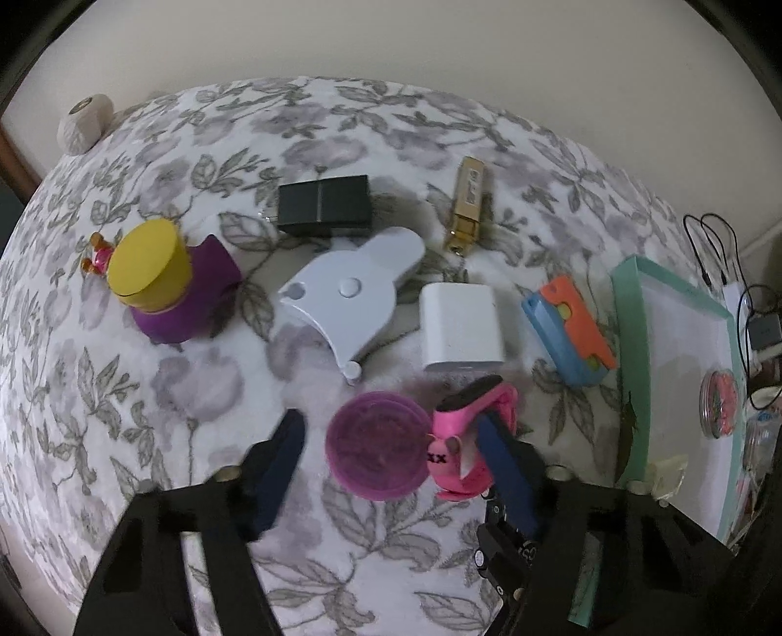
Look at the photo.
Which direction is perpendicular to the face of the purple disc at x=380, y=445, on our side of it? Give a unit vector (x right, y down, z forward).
[0.12, -0.30, -0.95]
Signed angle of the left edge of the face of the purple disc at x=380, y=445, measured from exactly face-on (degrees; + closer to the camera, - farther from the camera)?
5
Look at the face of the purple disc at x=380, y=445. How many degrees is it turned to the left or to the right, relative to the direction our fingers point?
To the right by 7°
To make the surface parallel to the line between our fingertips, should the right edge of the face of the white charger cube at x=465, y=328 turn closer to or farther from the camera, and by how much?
Turn it closer to the camera by 2°
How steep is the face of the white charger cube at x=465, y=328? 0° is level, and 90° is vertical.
2°
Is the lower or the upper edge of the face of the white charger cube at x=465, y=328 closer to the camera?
The lower edge
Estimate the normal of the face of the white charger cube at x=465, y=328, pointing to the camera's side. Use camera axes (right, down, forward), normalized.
[0.05, -0.35, -0.94]
